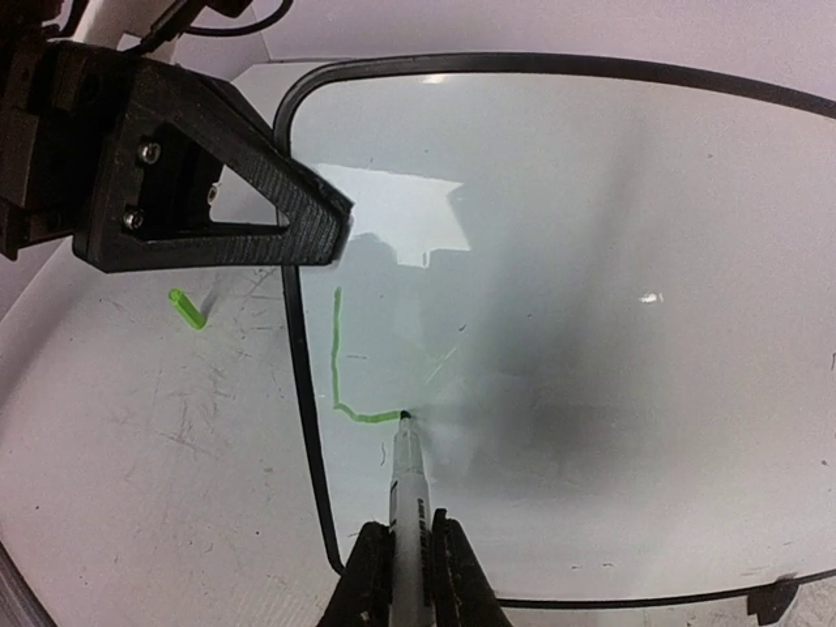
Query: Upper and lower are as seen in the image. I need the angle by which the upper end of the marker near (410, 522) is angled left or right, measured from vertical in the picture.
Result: Left by 1°
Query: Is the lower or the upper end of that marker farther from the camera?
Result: Upper
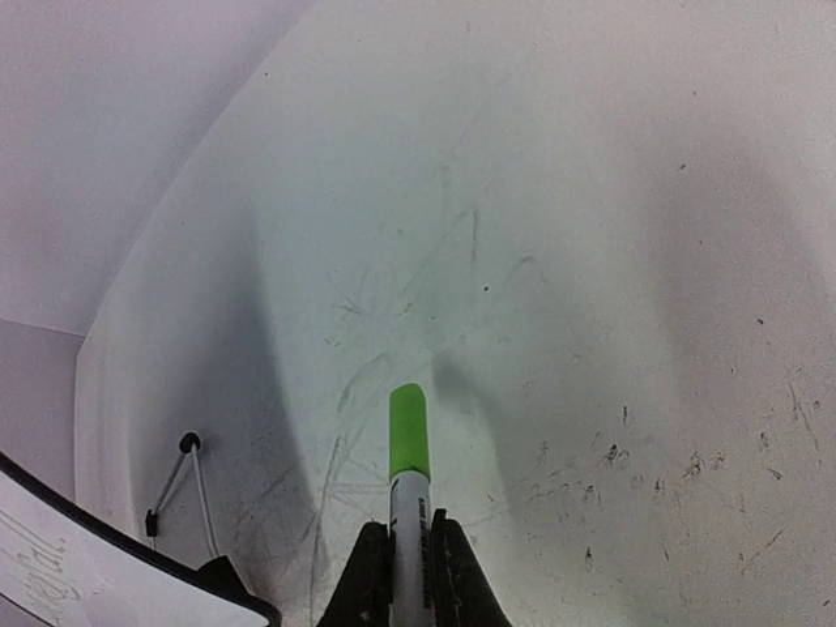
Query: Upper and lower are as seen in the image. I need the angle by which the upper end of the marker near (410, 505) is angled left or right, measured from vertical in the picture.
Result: Left by 1°
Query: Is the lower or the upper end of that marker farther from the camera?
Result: Upper
